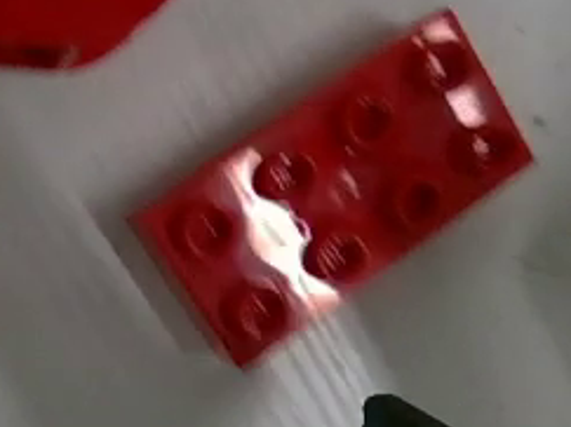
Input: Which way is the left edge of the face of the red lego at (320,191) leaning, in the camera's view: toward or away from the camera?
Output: toward the camera
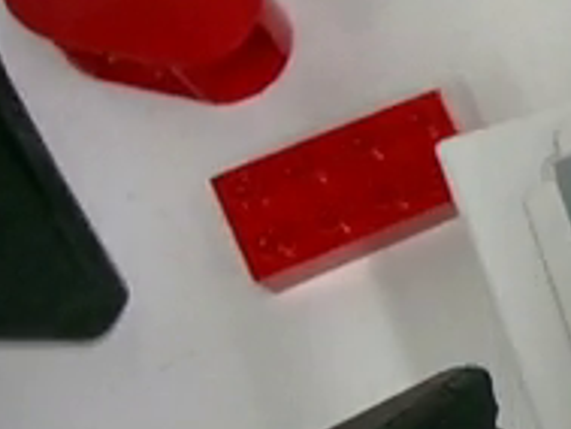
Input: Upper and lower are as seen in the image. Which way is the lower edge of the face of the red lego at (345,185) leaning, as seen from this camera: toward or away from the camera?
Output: toward the camera
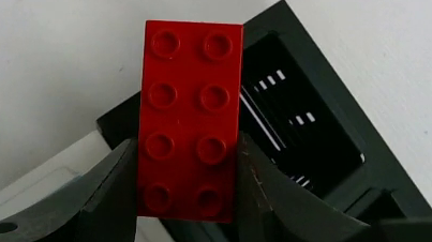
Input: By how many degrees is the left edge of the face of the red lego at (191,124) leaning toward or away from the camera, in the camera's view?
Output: away from the camera by 6°
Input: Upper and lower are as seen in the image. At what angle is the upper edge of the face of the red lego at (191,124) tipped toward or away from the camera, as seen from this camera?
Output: away from the camera by 1°
